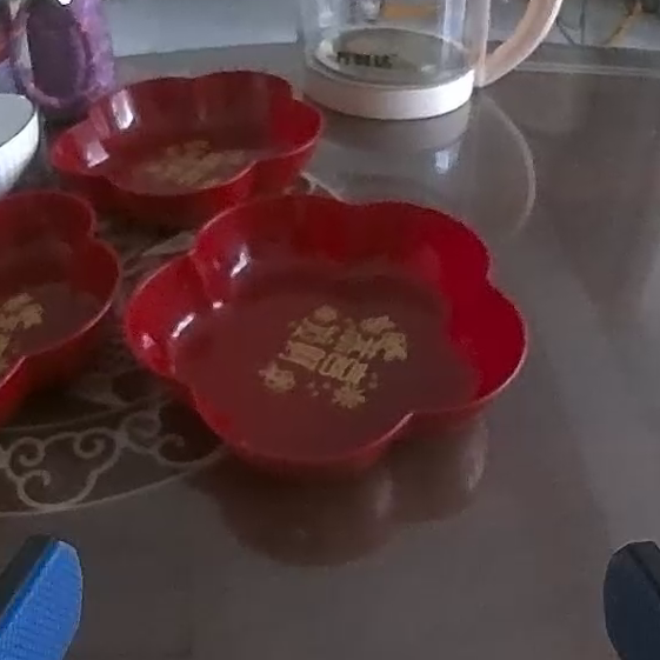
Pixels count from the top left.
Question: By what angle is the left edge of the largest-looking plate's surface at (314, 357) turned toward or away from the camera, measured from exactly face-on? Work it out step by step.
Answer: Normal (right, down, forward): x=-0.01, y=-0.71, z=-0.70
Result: 2° away from the camera

